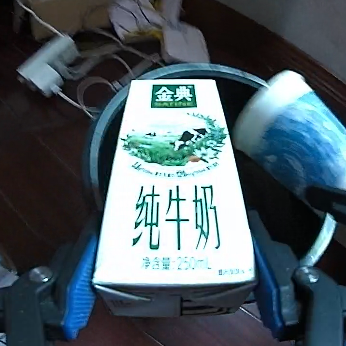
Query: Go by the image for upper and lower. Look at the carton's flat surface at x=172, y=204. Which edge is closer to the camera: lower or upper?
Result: lower
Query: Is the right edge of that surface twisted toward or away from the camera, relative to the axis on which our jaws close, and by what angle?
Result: toward by 1°
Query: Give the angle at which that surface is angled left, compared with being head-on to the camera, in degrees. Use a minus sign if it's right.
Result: 0
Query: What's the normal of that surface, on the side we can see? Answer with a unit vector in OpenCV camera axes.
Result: [0.00, -0.69, -0.72]
